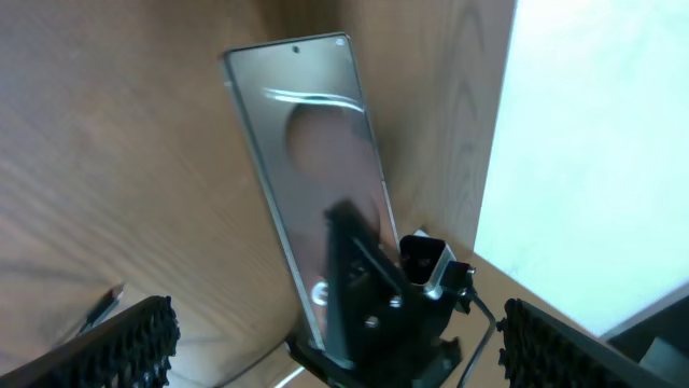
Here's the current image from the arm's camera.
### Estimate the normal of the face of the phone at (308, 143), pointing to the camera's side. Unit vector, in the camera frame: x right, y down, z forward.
[0.70, 0.08, -0.71]

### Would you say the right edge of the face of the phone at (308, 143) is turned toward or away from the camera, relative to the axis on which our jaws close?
away

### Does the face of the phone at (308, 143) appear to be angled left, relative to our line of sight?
no

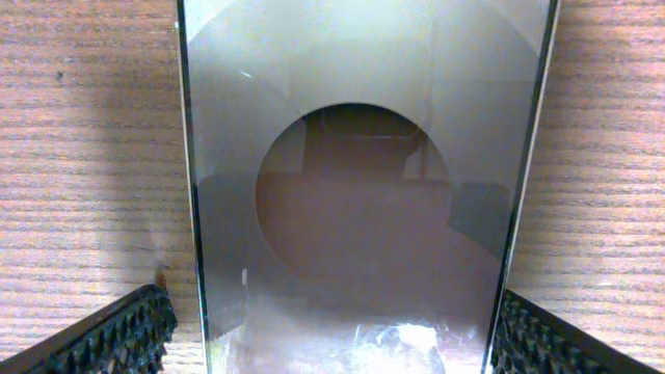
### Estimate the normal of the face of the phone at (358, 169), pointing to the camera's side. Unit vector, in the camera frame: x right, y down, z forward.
[-0.02, 0.29, -0.96]

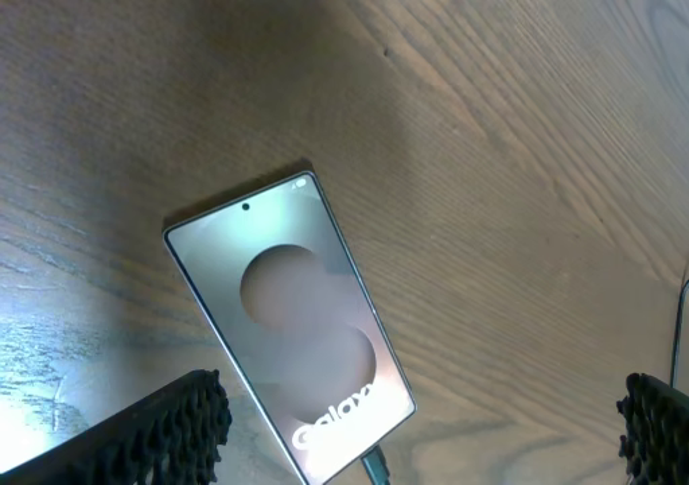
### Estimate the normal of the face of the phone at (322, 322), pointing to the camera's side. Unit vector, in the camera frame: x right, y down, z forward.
[0.37, 0.05, -0.93]

